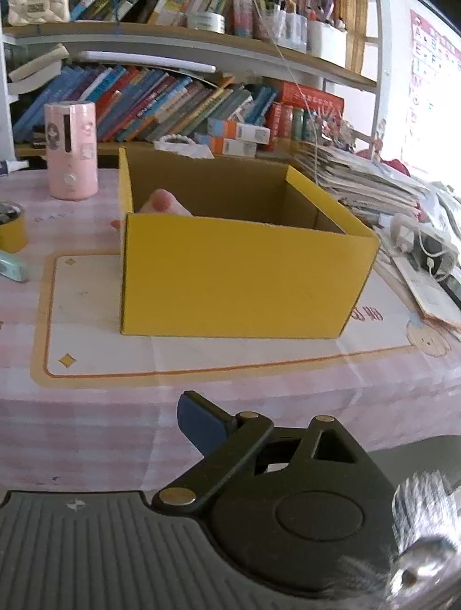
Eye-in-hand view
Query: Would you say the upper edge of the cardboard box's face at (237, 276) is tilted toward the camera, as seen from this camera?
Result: yes
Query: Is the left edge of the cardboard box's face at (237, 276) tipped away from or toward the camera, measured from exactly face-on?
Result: toward the camera
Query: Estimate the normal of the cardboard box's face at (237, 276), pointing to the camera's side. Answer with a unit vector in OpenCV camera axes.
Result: x=0.24, y=0.62, z=-0.74
